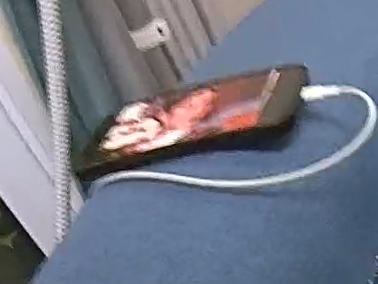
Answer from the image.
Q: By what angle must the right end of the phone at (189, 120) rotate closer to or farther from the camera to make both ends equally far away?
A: turn it 24 degrees farther from the camera
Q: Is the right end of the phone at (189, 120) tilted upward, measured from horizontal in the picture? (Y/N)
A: Y
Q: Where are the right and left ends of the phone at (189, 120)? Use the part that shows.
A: (310, 93) and (72, 155)
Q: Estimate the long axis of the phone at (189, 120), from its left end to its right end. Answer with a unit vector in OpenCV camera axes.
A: x=0.90, y=-0.18, z=-0.40
